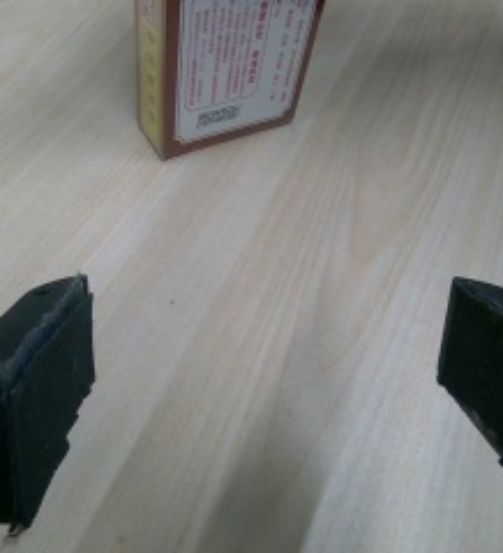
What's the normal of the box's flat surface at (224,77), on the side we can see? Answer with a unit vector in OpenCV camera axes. x=0.50, y=0.73, z=-0.46
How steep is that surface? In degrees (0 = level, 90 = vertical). 86°
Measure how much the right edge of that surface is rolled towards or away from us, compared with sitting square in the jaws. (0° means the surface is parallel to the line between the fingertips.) away from us by 29°
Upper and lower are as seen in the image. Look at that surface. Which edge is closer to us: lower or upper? the upper edge
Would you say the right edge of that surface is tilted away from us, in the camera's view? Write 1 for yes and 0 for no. 1
